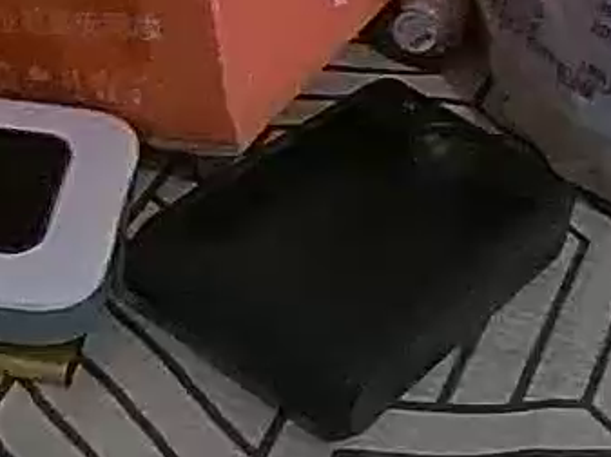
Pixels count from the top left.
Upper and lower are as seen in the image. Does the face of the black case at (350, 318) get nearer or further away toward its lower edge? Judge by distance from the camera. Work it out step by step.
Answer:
Normal (right, down, forward): x=0.14, y=-0.76, z=-0.63
Result: Nearer
